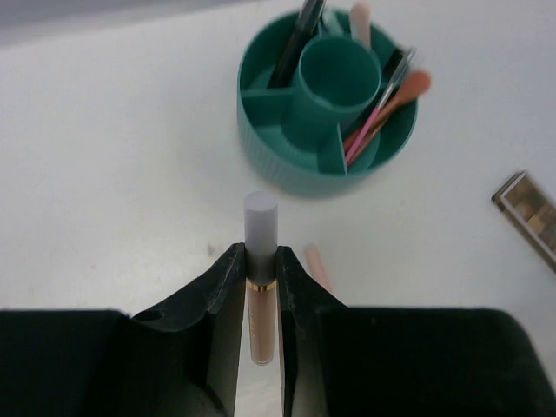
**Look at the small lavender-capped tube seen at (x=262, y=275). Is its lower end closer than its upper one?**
no

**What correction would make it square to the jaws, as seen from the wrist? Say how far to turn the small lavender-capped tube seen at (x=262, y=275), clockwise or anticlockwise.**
0°

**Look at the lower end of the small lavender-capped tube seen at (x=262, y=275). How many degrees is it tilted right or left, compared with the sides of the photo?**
1° right

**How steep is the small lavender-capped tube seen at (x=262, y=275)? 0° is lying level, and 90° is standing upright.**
41°

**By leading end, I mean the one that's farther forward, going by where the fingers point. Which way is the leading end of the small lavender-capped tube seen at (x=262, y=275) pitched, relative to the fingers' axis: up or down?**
up

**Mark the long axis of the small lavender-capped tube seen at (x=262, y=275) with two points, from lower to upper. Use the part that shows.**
(x=263, y=364) and (x=261, y=192)

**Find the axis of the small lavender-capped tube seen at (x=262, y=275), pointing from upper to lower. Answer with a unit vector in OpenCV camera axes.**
(-0.01, 0.86, 0.51)

